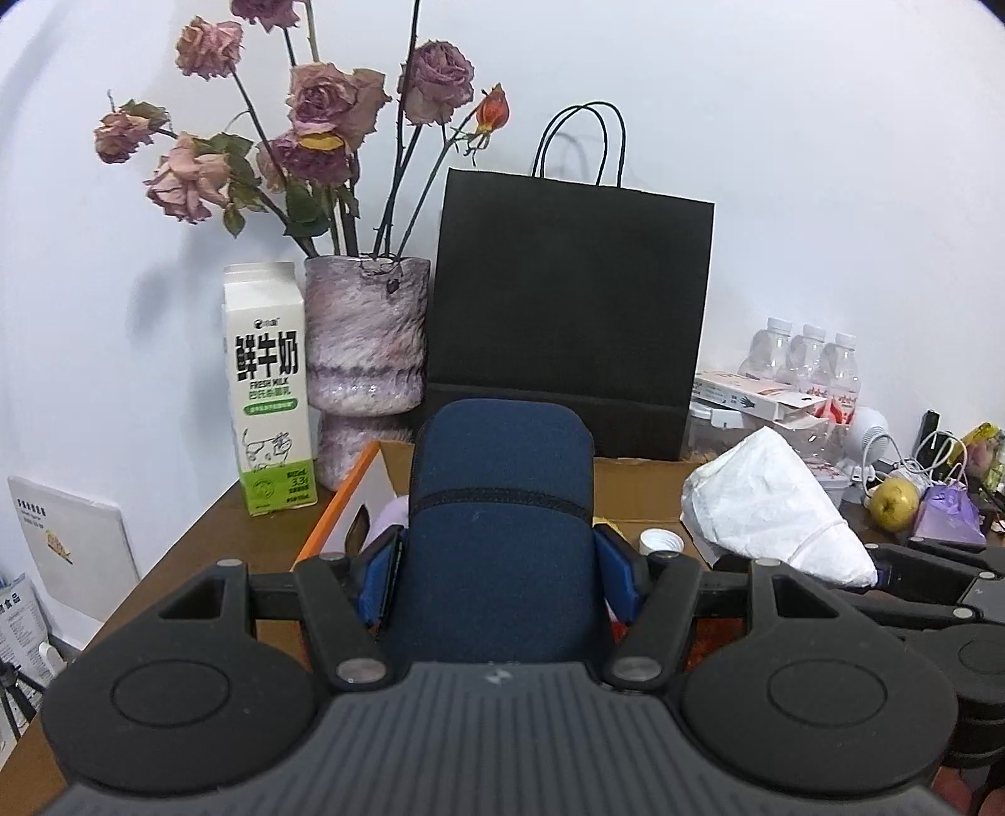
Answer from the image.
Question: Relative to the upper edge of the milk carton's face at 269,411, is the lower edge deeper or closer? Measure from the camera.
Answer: Deeper

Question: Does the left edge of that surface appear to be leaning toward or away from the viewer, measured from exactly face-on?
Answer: Toward the viewer

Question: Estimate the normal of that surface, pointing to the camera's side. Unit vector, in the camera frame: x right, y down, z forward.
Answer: (0.60, 0.26, -0.76)

